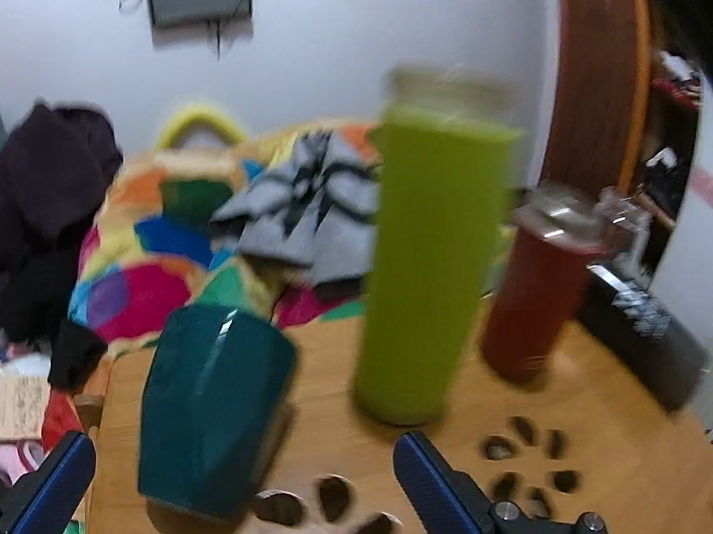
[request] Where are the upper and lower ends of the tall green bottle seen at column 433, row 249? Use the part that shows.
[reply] column 448, row 73 and column 389, row 422
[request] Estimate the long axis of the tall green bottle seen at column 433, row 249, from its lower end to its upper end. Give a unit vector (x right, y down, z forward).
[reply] (0.07, -0.87, -0.49)
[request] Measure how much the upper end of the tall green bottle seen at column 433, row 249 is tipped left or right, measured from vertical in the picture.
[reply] Right by 10 degrees.
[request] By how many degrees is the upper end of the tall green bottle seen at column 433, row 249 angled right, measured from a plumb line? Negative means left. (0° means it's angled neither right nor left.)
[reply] -1
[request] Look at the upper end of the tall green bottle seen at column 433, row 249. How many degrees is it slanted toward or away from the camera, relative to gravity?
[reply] Away by 1 degree.
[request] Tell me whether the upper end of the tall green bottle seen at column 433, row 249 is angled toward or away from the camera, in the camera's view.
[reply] Toward.
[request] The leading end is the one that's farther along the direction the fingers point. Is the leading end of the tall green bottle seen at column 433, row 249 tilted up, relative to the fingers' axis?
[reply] Nope.
